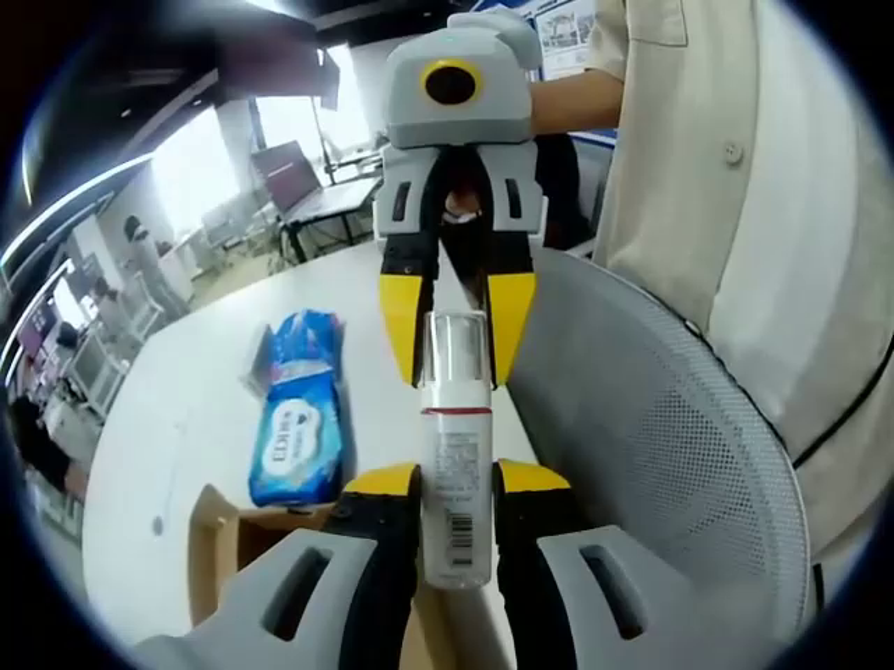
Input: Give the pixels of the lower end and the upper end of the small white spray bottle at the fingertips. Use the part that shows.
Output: column 457, row 588 and column 458, row 311
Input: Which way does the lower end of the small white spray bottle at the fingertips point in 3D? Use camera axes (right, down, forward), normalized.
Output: [-0.02, 0.93, -0.36]
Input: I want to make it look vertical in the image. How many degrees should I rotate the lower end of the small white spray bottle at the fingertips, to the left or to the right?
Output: 0 degrees.
